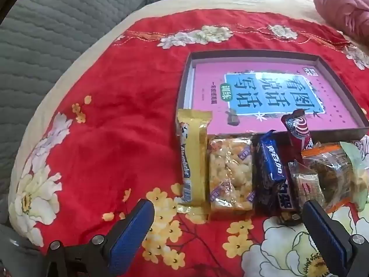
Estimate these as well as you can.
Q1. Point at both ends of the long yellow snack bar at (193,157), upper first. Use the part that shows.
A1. (192,108) and (197,205)

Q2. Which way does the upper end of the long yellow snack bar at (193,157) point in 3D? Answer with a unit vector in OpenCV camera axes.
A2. (-0.04, -0.99, 0.15)

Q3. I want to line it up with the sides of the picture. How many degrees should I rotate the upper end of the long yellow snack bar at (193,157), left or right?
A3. turn it 3° right

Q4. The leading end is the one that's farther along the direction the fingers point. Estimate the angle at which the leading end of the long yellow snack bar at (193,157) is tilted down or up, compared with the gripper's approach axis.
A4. 70° up

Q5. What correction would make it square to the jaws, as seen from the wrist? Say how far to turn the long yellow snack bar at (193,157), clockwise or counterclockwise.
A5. turn it 4° clockwise

